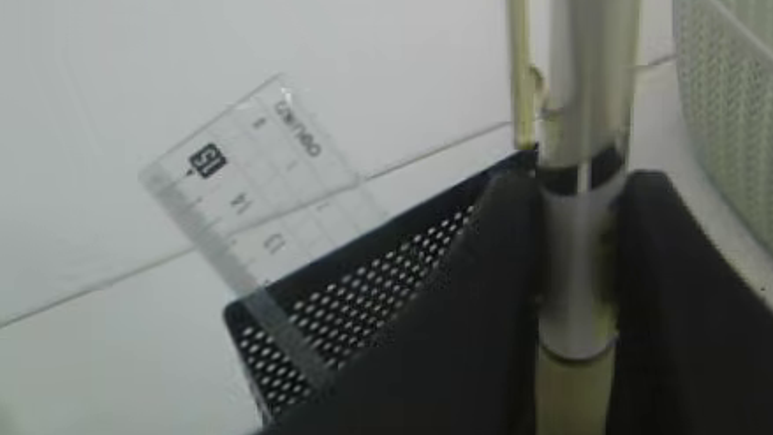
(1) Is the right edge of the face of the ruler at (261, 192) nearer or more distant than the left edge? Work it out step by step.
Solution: Normal (right, down, forward): x=0.47, y=0.19, z=-0.86
Result: More distant.
